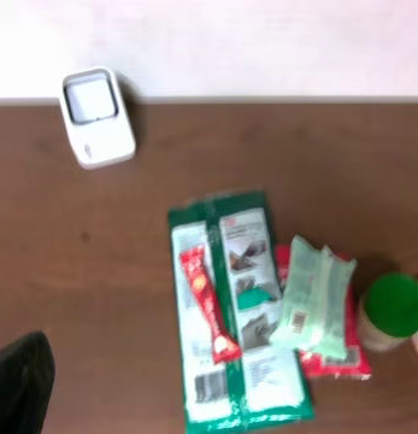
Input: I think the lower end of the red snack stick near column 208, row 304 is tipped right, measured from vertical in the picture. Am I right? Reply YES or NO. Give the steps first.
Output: Ends: lower column 229, row 362; upper column 188, row 249
Result: YES
